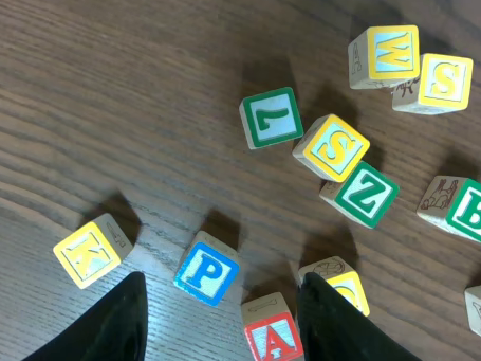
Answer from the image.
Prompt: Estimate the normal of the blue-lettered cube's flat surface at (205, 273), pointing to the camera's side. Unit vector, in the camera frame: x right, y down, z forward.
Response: (0.08, 0.06, -0.99)

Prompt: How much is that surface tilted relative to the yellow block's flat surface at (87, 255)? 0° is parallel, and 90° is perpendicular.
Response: 0°

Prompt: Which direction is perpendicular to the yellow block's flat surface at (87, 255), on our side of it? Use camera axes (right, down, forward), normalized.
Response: (0.08, 0.07, -0.99)

